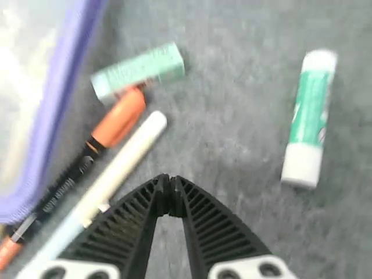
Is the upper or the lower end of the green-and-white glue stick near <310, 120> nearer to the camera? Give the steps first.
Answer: Ends: lower <300, 186>; upper <320, 49>
Axis, upper to lower (right, down, forward): x=-0.23, y=0.96, z=-0.18
Result: Lower
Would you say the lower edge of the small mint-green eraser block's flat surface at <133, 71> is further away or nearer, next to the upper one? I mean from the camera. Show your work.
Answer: Normal (right, down, forward): x=-0.05, y=-0.21, z=-0.98
Result: Nearer
